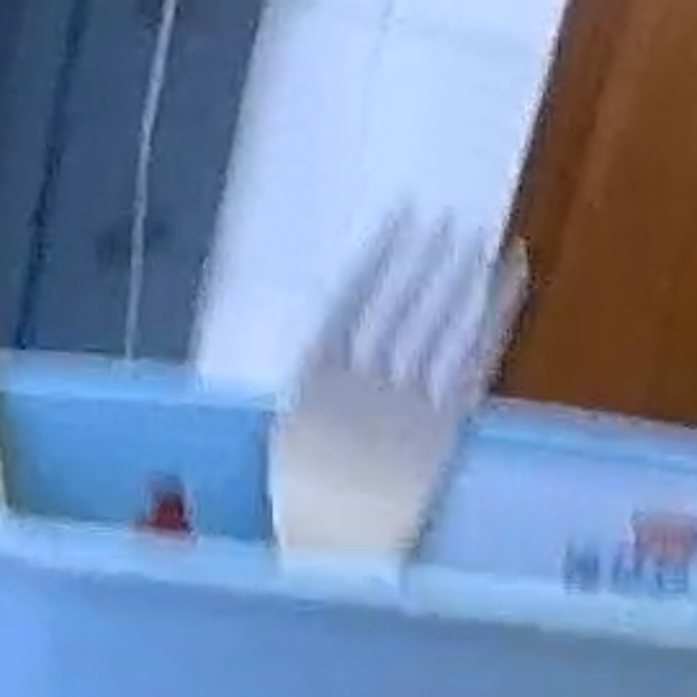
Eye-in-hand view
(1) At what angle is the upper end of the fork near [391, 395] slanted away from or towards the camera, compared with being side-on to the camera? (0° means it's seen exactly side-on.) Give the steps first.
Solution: Ends: upper [475, 230]; lower [309, 563]
Axis, lower to upper (right, down, forward): x=0.43, y=-0.90, z=0.05
Result: away by 2°
